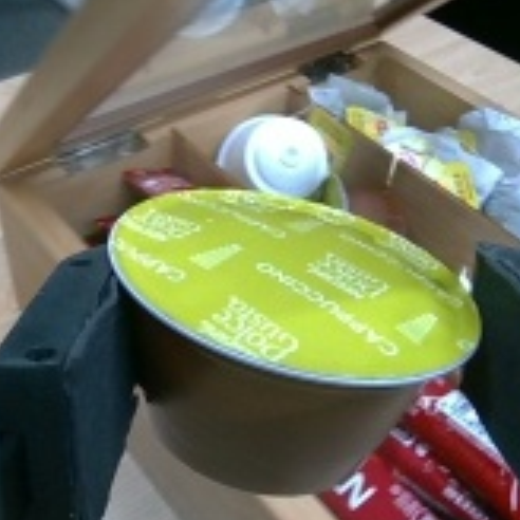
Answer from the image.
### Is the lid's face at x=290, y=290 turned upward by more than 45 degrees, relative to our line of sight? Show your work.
Normal (right, down, forward): x=0.21, y=-0.84, z=-0.49
Result: yes

